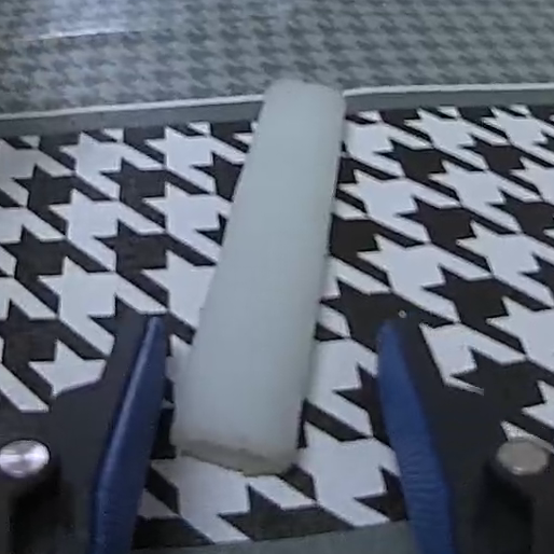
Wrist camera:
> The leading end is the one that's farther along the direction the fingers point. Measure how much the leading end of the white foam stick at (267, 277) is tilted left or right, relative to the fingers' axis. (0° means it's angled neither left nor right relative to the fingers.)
9° right
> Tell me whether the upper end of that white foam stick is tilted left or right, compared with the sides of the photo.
Right
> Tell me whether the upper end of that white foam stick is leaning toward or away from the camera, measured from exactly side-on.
Away
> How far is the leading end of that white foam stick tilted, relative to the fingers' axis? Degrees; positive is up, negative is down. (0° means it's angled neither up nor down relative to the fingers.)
27
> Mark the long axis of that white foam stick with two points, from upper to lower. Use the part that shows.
(305, 83) and (229, 470)
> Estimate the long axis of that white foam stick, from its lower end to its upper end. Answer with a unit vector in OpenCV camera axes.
[0.14, -0.77, 0.62]
